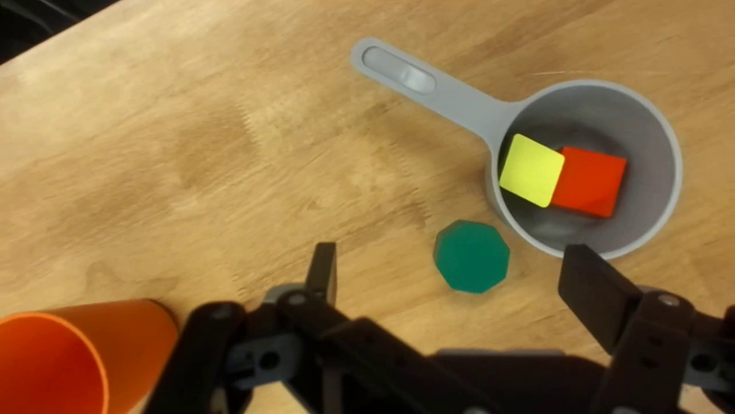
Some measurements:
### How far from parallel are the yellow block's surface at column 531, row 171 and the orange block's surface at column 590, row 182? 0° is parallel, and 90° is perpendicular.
2°

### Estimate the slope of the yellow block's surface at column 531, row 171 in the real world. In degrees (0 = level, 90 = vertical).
5°

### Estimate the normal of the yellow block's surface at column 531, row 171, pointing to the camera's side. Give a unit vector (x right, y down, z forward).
(-0.05, 0.06, -1.00)

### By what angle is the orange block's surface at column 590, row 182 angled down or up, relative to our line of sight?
0°

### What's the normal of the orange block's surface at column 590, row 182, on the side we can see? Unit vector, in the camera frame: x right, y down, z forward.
(-0.08, 0.05, -1.00)

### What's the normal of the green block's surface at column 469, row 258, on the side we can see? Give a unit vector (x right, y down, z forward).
(-0.11, 0.05, -0.99)

